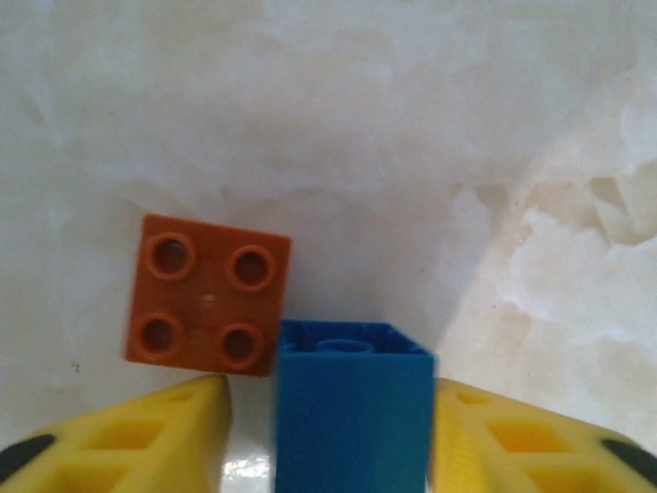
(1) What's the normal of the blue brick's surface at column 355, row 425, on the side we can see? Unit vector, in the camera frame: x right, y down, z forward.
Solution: x=0.18, y=-0.02, z=-0.98
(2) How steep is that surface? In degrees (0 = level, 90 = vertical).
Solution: 3°
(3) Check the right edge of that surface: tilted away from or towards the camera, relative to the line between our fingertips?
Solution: away
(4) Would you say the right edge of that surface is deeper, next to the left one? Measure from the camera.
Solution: yes
